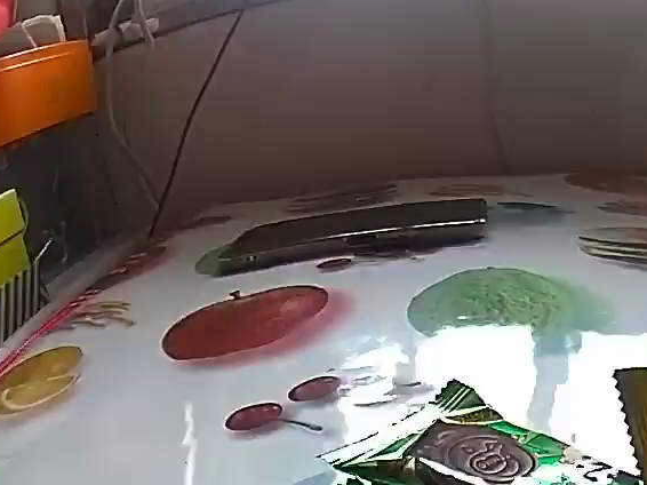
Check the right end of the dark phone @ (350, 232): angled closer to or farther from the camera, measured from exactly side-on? Closer.
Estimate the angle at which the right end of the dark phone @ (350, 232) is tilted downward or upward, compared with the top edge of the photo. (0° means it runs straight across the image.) Up by 8°.
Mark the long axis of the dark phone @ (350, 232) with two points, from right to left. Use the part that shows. (488, 219) and (214, 256)
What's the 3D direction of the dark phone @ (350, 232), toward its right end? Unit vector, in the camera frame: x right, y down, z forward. x=0.97, y=-0.12, z=-0.22
